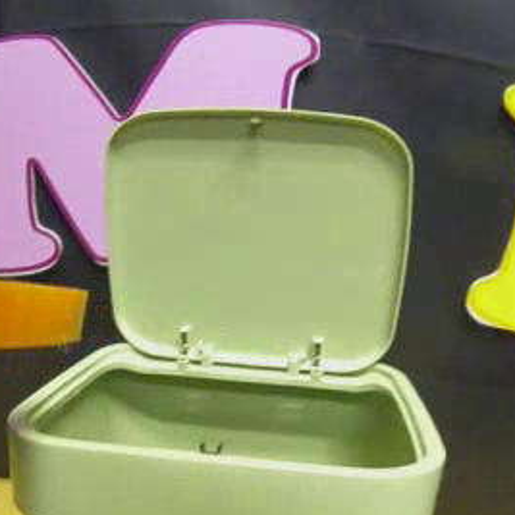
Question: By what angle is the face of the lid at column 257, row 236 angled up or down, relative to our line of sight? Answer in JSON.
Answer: {"direction": "down", "degrees": 5}

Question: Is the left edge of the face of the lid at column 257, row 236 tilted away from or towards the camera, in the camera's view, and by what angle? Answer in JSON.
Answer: {"direction": "away", "degrees": 6}

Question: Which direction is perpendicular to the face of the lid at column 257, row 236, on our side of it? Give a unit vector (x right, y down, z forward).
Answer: [-0.11, 0.12, -0.99]

